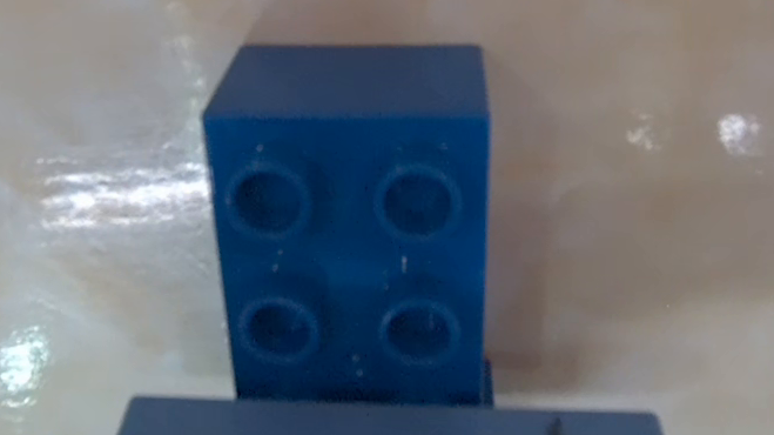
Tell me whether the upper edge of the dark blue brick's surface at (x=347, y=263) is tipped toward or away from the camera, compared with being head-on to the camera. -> toward the camera
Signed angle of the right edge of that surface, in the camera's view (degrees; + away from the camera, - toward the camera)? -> -6
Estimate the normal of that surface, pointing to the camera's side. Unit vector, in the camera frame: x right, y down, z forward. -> [-0.05, 0.48, -0.88]
